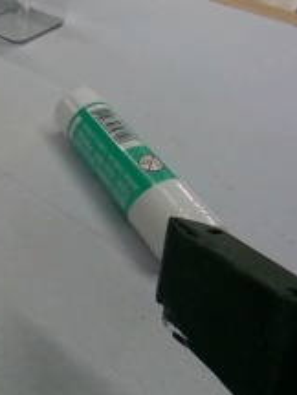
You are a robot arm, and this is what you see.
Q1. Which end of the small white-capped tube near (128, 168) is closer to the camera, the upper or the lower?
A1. the lower end

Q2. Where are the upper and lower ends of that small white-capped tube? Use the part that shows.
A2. (65, 98) and (196, 244)

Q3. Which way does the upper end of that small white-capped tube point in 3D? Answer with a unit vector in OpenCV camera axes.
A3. [-0.56, -0.69, 0.46]

